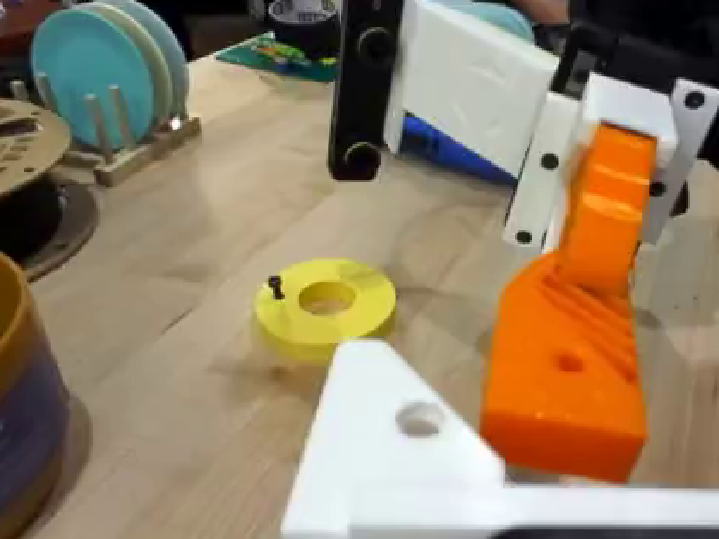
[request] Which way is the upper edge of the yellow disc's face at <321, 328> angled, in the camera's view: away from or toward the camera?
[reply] Away.
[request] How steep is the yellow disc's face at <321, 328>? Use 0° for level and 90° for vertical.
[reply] 0 degrees.
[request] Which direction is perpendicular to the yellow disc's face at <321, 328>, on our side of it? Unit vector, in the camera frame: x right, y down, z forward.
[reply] (-0.04, -0.80, -0.59)
